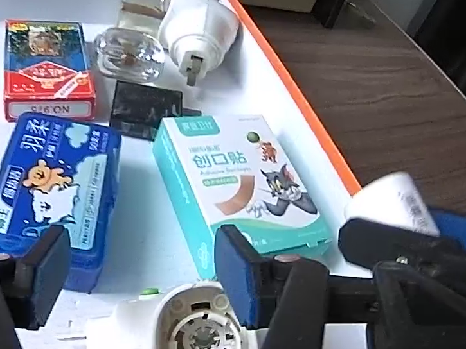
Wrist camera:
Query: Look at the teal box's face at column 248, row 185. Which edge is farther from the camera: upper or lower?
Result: upper
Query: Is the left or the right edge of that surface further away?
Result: right
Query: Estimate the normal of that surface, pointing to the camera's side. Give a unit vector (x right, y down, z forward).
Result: x=0.33, y=-0.64, z=-0.69
